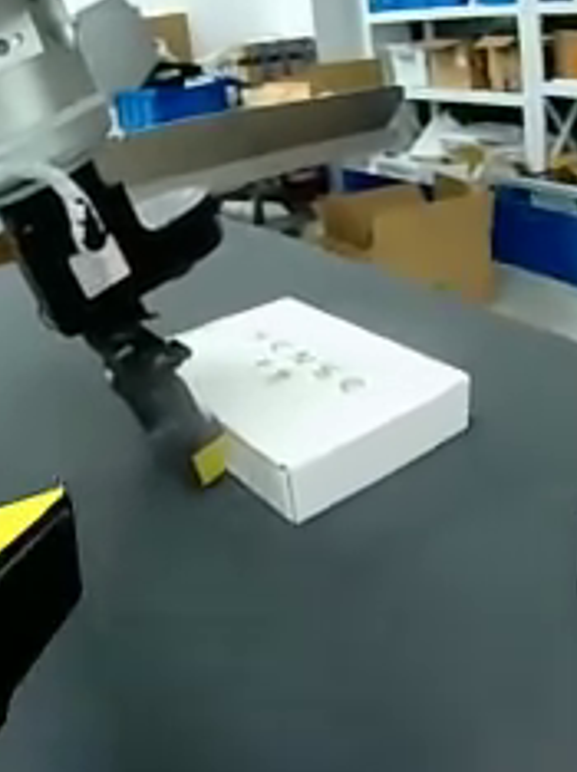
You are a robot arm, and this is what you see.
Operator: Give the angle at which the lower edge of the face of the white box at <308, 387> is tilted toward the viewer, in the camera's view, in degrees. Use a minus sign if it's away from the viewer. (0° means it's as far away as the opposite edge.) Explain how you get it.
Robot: Normal (right, down, forward): (-0.13, -0.86, -0.49)
Result: 60
